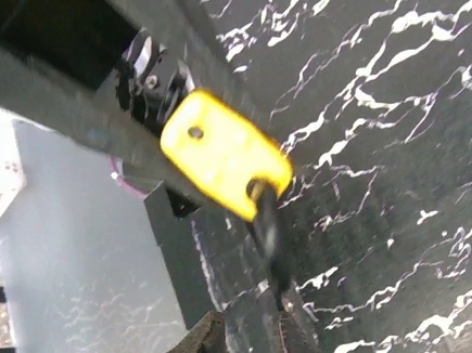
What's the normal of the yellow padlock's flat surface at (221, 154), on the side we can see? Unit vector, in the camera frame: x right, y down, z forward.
[-0.02, 0.08, -1.00]
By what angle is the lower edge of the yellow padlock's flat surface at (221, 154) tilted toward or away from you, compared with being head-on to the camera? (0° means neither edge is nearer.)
2 degrees away
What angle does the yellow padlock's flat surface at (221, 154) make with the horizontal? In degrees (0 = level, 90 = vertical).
43 degrees
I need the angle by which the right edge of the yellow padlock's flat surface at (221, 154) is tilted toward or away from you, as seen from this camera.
3 degrees toward
